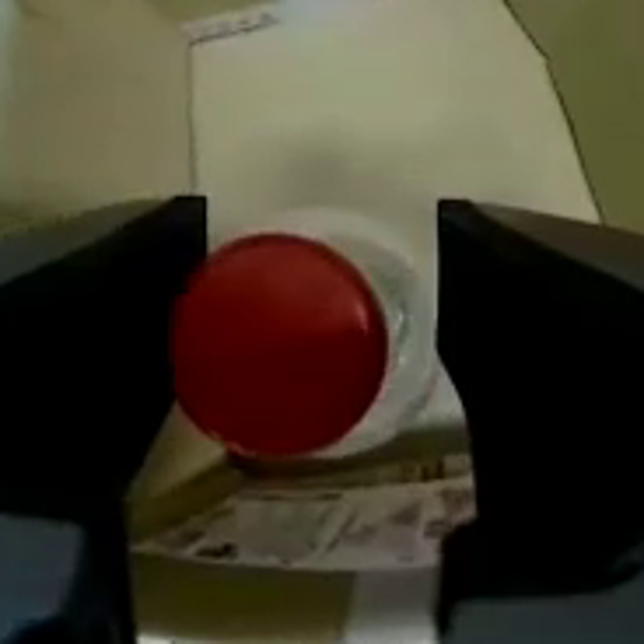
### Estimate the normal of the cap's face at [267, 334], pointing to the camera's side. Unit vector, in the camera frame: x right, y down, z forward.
x=-0.02, y=0.28, z=-0.96

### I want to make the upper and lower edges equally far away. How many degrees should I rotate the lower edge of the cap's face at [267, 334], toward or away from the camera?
turn it 17 degrees toward the camera

